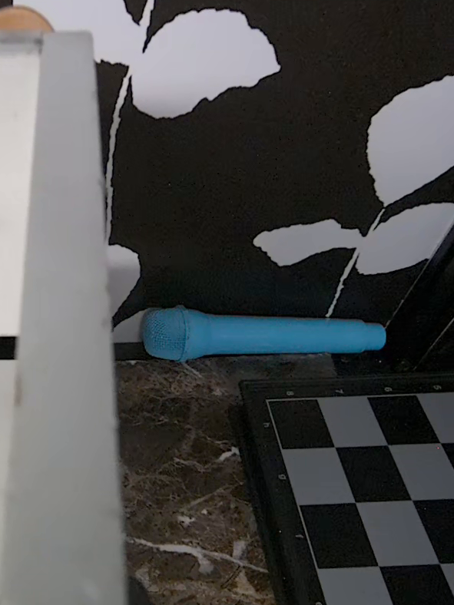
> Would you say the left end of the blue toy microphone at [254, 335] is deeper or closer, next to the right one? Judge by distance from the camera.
Closer
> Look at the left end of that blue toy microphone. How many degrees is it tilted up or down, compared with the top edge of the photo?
1° up
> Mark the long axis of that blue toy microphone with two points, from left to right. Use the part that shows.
[140, 334] and [385, 337]
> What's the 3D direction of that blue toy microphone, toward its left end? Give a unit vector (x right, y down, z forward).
(-0.91, -0.02, -0.42)
